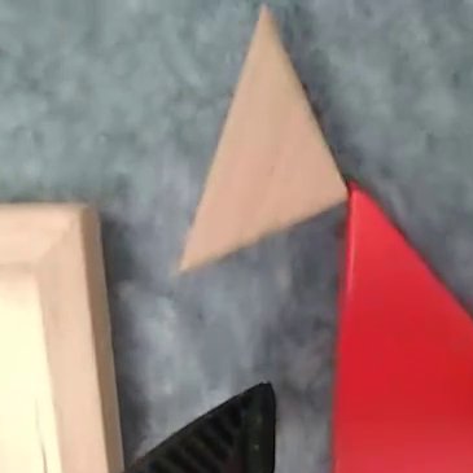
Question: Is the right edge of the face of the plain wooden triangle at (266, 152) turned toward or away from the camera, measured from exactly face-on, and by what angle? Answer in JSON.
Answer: {"direction": "toward", "degrees": 7}

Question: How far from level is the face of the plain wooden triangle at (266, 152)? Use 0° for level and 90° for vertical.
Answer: 3 degrees.

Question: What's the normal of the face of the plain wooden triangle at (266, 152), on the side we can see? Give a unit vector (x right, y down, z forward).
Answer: [-0.16, 0.17, -0.97]

